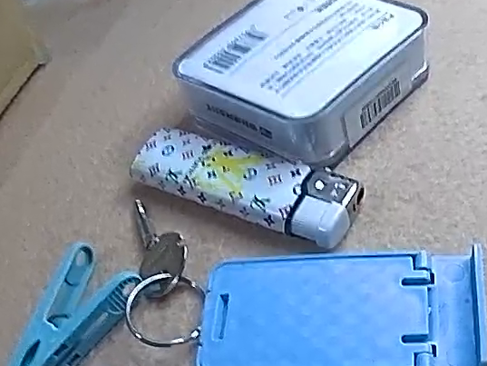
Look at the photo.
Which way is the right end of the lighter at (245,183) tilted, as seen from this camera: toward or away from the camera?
Toward.

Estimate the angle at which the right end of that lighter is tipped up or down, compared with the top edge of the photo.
Down by 18°.

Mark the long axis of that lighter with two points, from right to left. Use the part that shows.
(353,221) and (136,149)

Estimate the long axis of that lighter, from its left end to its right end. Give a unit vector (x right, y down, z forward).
(0.79, 0.28, -0.55)

